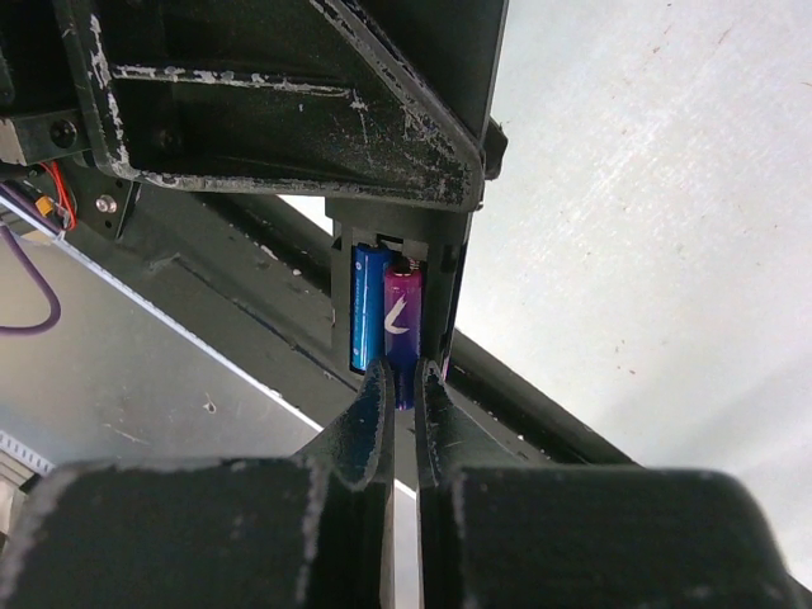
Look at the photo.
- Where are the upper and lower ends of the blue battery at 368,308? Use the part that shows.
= 370,245 and 366,371
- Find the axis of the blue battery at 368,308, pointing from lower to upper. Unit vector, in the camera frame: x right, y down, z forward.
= x=0.06, y=-0.89, z=-0.46
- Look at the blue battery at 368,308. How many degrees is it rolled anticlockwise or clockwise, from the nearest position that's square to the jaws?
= clockwise by 5 deg
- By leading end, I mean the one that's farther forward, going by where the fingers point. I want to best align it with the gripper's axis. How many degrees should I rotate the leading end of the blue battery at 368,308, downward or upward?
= turn it down by 67 deg
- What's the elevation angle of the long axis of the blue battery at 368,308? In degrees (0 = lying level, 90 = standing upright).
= 2 deg
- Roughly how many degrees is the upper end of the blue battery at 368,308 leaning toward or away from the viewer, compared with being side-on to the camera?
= toward by 29 deg
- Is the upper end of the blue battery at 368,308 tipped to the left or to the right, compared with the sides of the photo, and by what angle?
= right by 2 deg
